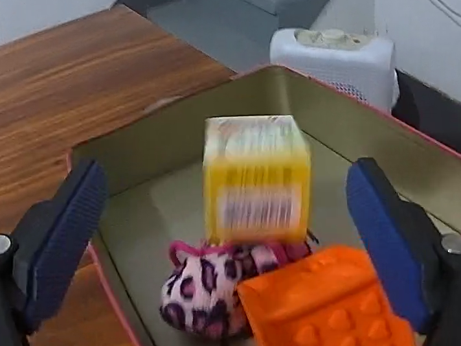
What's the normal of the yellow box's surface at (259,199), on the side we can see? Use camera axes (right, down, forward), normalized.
[0.01, 0.36, -0.93]
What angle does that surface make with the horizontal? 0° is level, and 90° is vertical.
69 degrees
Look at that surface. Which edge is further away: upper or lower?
The lower edge
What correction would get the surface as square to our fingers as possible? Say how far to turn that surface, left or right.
0 degrees
